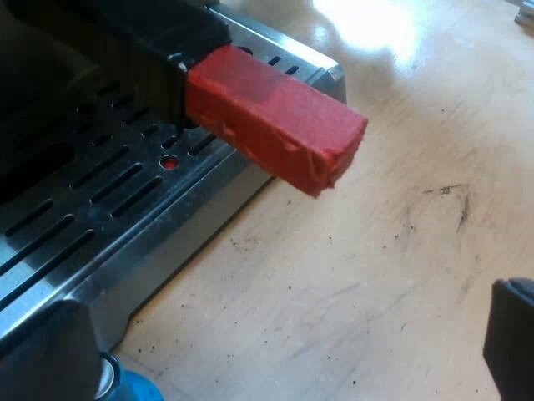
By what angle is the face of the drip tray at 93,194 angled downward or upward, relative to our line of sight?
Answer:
40° upward
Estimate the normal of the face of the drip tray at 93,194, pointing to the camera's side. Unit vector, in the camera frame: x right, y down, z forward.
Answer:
x=0.10, y=-0.63, z=-0.77
